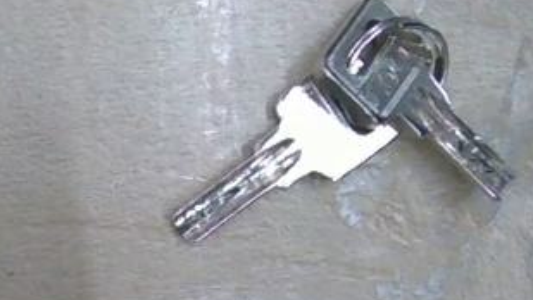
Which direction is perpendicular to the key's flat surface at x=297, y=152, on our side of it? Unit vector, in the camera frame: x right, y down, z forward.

x=0.19, y=-0.02, z=-0.98

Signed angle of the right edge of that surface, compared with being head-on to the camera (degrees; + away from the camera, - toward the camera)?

13

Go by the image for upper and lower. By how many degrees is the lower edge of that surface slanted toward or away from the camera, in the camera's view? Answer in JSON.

{"direction": "toward", "degrees": 1}

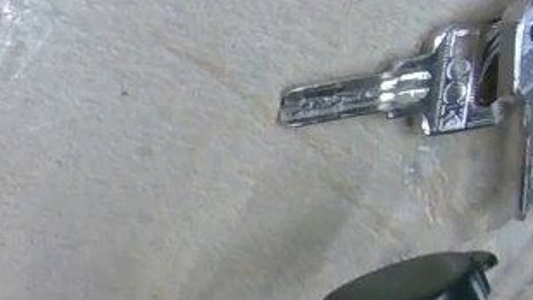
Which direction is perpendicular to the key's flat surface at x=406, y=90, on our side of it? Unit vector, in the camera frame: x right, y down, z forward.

x=0.52, y=0.15, z=-0.84

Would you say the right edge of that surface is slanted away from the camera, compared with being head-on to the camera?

yes

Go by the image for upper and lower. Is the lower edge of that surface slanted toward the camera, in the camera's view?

no

